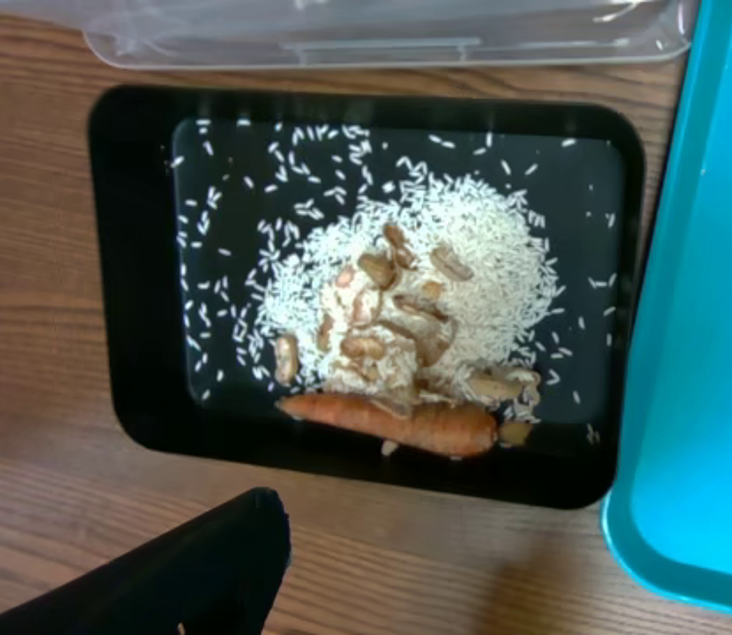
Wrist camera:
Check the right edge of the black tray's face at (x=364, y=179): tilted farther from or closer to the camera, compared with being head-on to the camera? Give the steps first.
Normal (right, down, forward): [-0.45, 0.18, -0.87]
Result: closer to the camera
